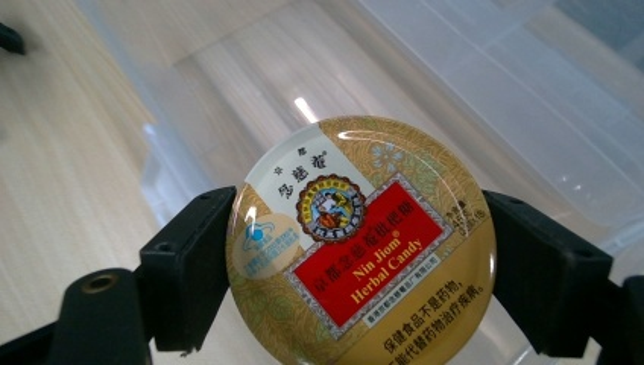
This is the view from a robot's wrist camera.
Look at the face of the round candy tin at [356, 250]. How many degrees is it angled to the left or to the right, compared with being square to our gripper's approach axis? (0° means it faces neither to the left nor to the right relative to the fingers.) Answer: 2° left
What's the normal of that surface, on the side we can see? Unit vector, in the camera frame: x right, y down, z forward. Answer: [-0.02, -0.22, -0.98]
